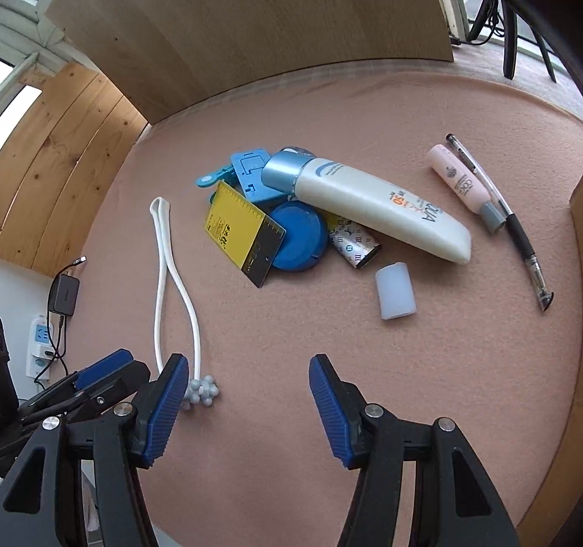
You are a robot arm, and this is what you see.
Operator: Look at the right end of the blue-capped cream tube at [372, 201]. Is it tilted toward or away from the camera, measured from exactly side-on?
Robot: Toward the camera.
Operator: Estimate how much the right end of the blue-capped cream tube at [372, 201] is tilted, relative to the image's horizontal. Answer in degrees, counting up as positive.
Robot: -23
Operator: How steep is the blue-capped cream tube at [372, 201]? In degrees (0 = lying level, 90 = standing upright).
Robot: 9°.
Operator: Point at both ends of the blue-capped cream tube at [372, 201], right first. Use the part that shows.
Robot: [472, 254] and [264, 164]
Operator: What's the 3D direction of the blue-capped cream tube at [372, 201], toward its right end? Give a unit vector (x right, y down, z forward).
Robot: (0.83, 0.44, -0.34)
